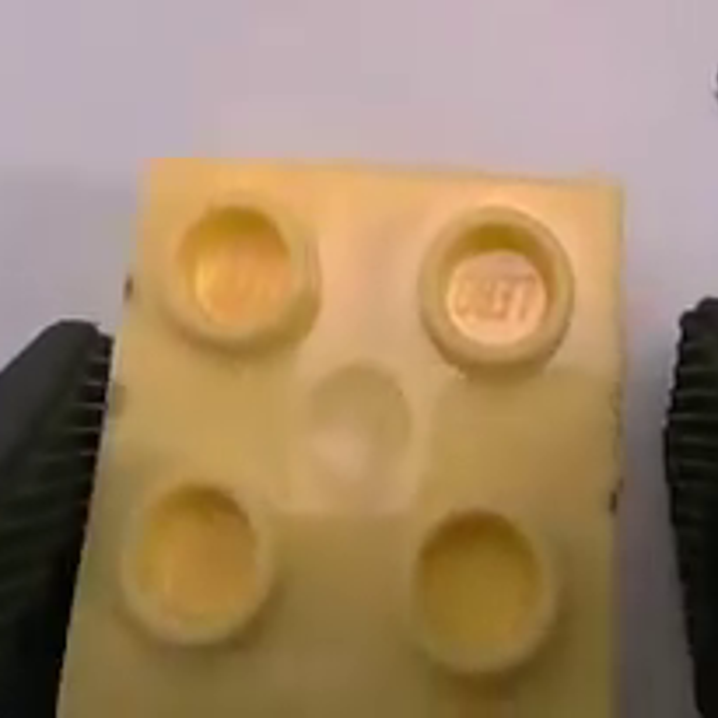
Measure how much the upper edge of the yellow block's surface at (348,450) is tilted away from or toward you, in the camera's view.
away by 2 degrees
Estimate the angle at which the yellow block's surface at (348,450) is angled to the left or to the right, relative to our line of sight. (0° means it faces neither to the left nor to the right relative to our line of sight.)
left by 6 degrees
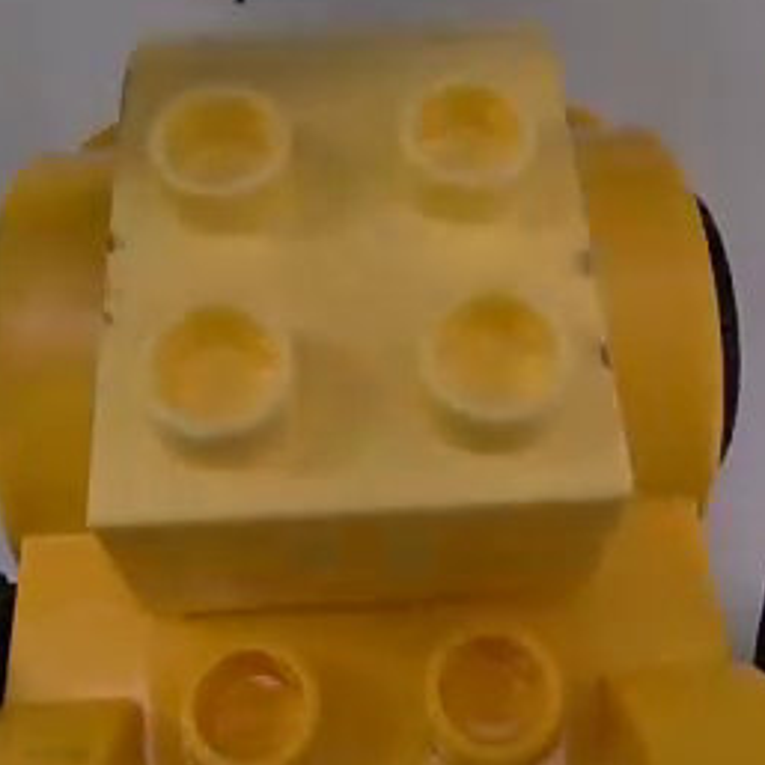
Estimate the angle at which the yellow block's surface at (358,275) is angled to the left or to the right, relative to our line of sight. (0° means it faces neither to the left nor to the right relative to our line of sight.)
left by 1 degree
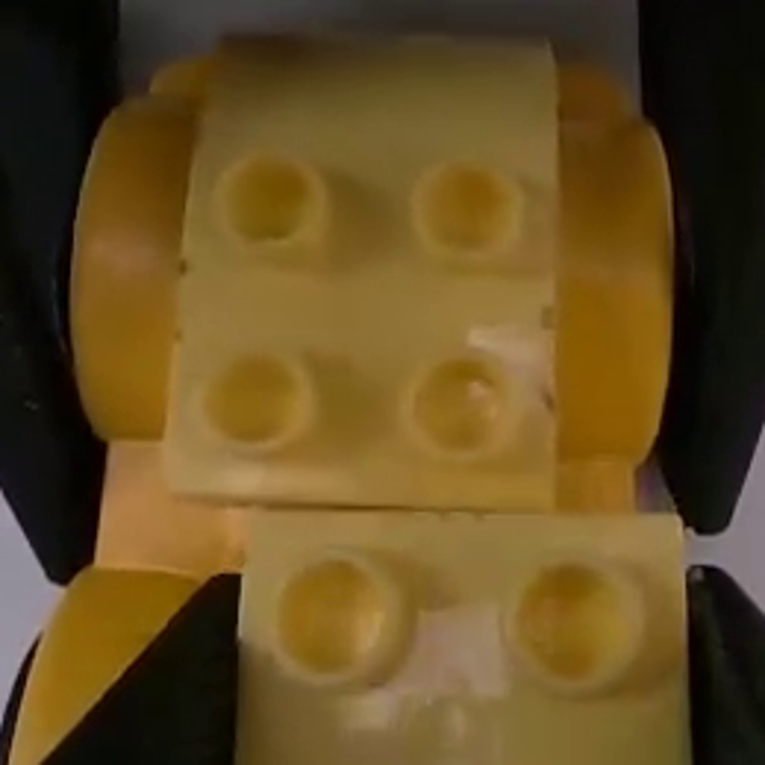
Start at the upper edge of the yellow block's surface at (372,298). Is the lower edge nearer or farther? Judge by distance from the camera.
nearer
